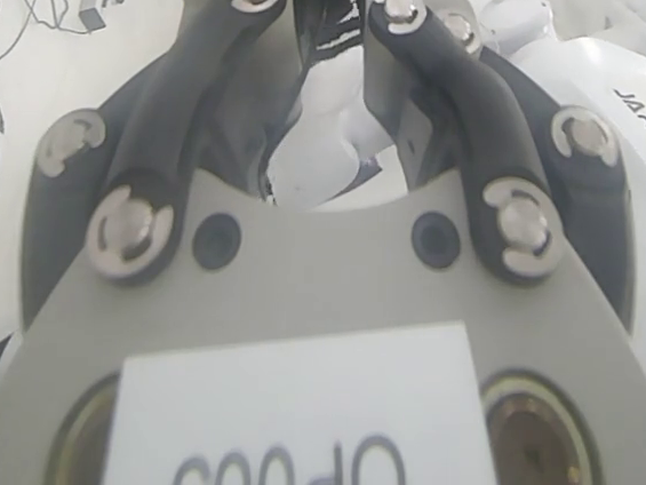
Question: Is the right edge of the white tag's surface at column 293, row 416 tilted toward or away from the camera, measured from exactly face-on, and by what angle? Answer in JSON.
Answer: {"direction": "toward", "degrees": 4}

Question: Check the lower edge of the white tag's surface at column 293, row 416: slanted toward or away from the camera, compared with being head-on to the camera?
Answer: Toward

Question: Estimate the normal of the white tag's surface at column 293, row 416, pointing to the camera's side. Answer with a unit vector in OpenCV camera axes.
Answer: (-0.03, -0.40, -0.92)

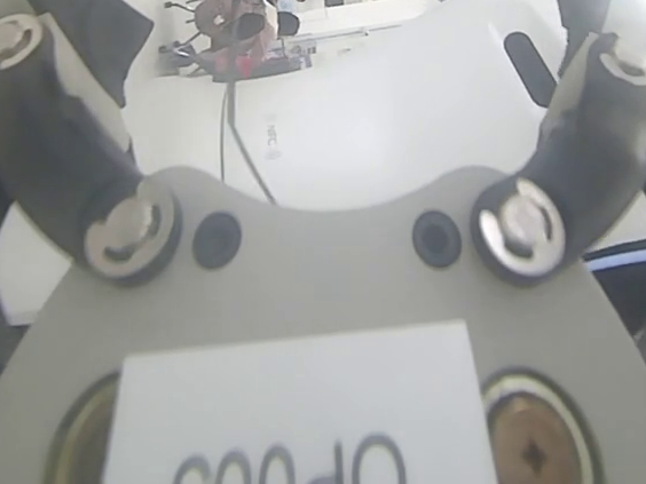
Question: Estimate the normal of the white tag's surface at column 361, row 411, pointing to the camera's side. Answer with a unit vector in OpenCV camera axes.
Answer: (-0.13, -0.22, -0.97)

